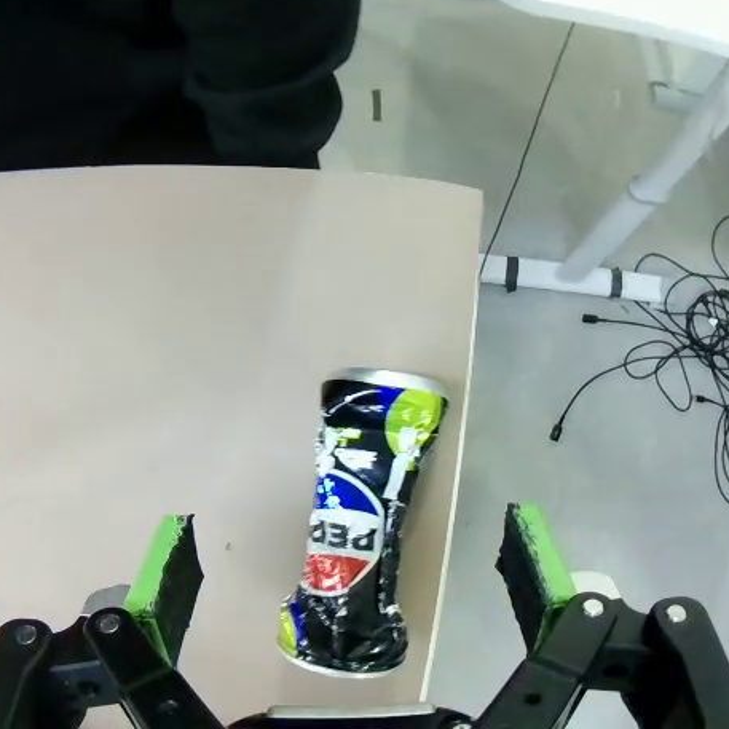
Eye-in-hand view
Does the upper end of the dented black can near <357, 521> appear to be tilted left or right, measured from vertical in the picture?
Right.
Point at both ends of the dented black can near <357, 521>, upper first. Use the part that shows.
<378, 369> and <333, 673>
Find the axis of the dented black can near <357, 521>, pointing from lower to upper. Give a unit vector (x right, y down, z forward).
x=0.14, y=-0.98, z=0.14
